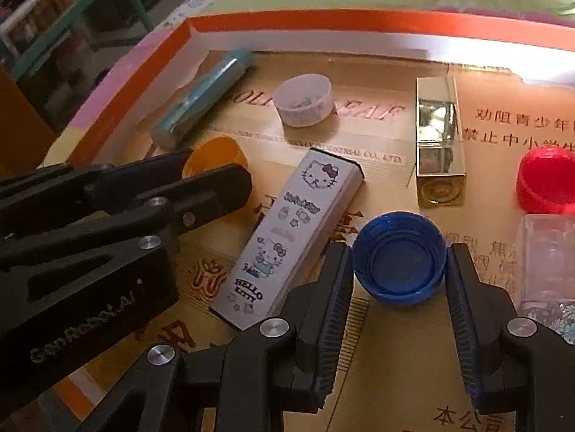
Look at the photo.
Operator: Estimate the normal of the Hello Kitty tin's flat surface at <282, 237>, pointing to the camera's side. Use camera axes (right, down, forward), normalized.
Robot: x=-0.35, y=-0.45, z=-0.82
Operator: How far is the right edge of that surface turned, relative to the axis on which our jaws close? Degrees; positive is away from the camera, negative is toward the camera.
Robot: -6
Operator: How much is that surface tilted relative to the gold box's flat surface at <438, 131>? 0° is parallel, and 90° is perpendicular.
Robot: 8 deg.
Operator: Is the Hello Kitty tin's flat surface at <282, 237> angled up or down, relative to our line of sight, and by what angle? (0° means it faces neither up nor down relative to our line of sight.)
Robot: Up by 25 deg.
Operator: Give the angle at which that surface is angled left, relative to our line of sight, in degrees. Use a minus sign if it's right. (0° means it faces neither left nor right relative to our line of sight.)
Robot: 23
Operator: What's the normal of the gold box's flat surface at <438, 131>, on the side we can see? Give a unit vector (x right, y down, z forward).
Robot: x=-0.34, y=-0.57, z=-0.75
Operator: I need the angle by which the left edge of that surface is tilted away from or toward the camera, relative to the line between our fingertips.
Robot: Away from the camera by 7 deg.
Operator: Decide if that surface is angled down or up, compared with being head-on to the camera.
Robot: Up.
